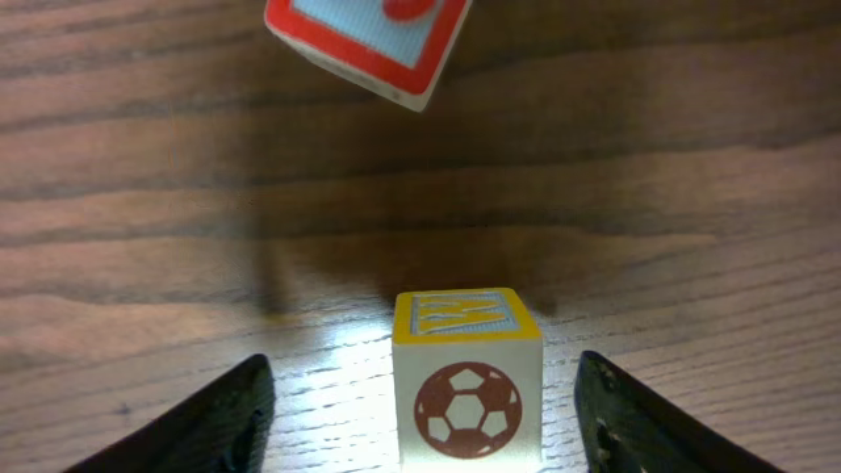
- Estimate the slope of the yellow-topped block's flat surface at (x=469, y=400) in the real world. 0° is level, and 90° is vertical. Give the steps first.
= Normal (right, down, forward): (-0.03, 0.17, -0.98)
Up: (0.01, 0.20, -0.98)
Result: 3 degrees
